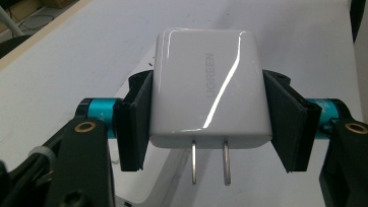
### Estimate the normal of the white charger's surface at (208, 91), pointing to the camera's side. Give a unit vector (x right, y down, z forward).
[-0.02, -0.39, -0.92]

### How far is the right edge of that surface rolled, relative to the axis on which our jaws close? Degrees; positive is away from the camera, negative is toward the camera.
0

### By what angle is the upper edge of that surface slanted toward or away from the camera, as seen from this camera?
away from the camera by 26 degrees

